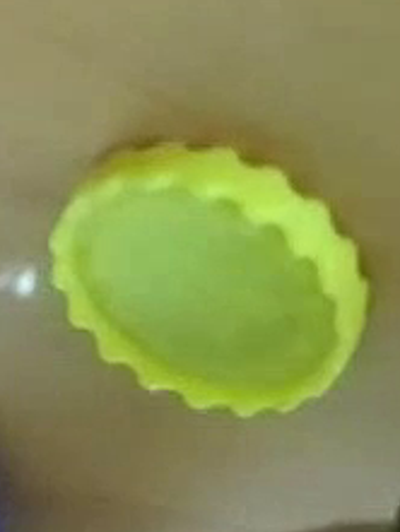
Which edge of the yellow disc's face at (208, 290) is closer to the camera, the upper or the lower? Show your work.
Normal (right, down, forward): (-0.39, 0.66, -0.64)
Result: The upper edge
